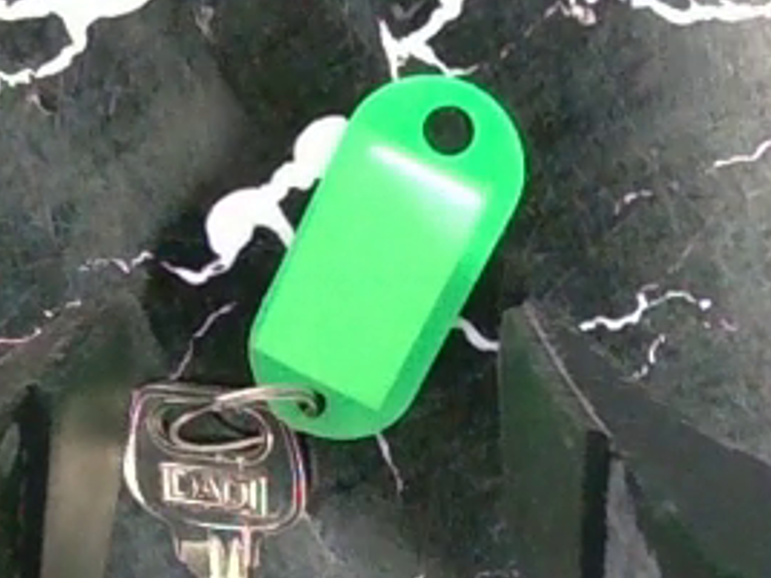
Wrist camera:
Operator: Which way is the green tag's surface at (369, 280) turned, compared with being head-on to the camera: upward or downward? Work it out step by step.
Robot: Normal (right, down, forward): (-0.20, 0.33, -0.92)
Result: Downward.
